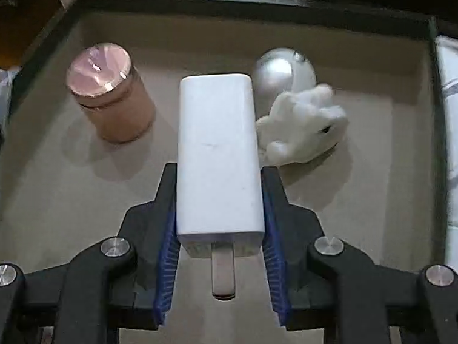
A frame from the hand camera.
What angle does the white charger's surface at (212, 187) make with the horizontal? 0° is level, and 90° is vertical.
7°
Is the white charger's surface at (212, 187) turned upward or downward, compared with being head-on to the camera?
up
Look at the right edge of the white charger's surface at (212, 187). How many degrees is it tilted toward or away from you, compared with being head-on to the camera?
5° toward
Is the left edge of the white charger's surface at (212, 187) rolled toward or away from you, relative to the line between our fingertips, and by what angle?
4° away
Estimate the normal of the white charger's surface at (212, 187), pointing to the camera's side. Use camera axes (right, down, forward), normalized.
x=-0.04, y=-0.48, z=-0.88
